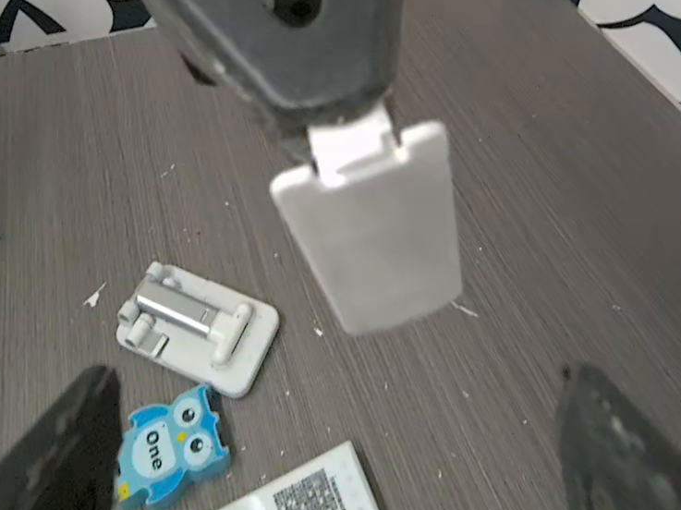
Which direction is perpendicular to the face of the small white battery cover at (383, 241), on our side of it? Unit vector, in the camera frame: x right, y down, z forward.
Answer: [0.20, 0.82, -0.54]
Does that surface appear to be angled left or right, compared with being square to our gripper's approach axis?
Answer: Right
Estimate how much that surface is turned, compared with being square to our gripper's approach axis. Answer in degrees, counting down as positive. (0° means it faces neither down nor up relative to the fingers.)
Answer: 12
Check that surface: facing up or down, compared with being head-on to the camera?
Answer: Down
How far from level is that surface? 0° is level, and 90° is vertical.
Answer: 89 degrees
